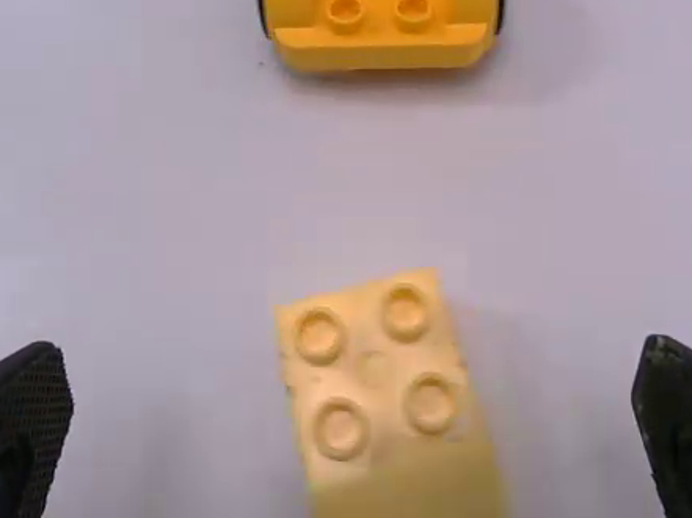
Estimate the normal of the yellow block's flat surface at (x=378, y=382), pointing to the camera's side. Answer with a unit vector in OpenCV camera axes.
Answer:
(0.02, -0.26, -0.97)
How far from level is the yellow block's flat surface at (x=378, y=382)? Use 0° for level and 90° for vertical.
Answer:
8°
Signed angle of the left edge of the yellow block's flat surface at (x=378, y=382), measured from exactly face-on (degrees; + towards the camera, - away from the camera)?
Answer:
4
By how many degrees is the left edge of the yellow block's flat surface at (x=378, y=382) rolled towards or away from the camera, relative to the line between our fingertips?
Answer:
towards by 2°
